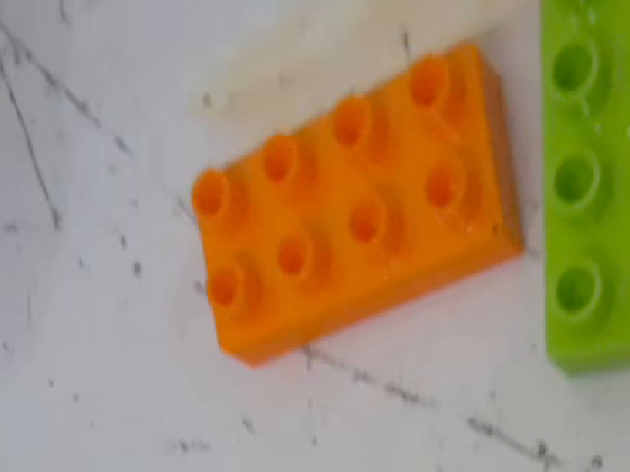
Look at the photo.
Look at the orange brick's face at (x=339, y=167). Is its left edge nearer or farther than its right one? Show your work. Normal (right, down, forward): [-0.59, -0.23, -0.77]
Result: Farther.
